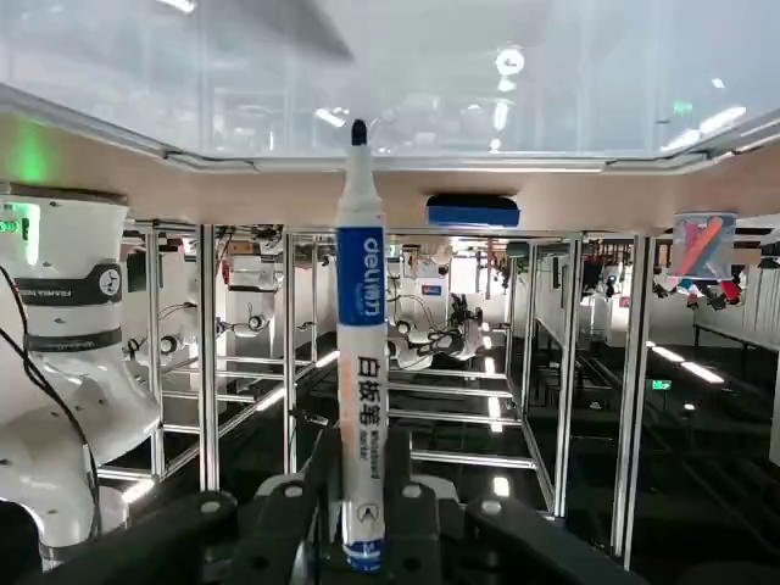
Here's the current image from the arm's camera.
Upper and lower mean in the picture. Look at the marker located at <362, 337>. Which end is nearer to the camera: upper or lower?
Upper
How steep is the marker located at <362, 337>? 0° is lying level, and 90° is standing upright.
88 degrees
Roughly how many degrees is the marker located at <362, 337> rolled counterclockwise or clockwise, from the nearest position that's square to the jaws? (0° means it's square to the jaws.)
0 degrees
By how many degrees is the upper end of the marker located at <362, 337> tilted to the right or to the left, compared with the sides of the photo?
Left by 1 degree
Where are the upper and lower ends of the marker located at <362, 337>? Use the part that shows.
<359, 120> and <366, 571>
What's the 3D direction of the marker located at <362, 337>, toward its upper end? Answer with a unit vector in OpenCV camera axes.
x=-0.01, y=-0.99, z=-0.10
